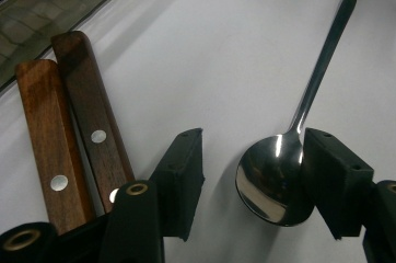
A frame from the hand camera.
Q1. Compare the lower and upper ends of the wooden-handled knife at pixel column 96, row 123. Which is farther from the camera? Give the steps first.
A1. Ends: upper column 66, row 31; lower column 123, row 205
Axis, lower to upper (right, down, forward): [-0.40, -0.85, 0.34]
Result: upper

